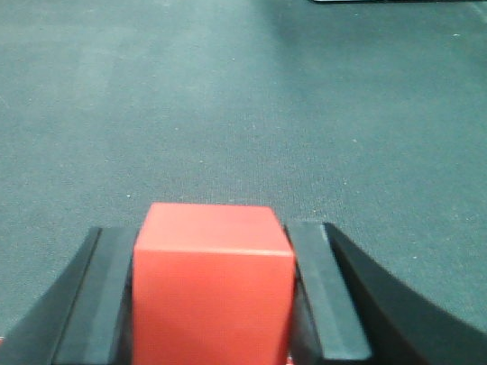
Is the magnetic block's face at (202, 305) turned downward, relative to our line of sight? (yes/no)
Yes.
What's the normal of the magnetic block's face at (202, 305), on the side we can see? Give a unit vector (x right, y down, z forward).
(0.08, 0.32, -0.94)
